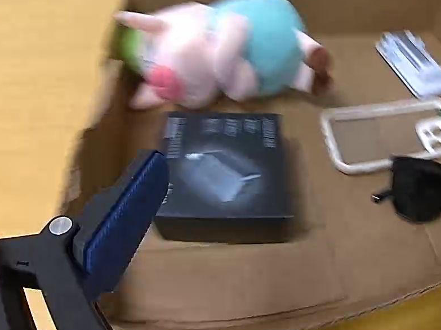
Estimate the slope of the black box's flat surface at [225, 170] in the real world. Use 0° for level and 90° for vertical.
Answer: 0 deg
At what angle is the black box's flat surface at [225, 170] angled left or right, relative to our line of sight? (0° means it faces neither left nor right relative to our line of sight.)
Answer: Left by 4 deg
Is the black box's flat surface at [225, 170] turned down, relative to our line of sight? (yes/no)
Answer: No
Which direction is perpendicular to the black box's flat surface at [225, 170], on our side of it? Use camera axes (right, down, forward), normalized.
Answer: [-0.07, -0.57, -0.82]
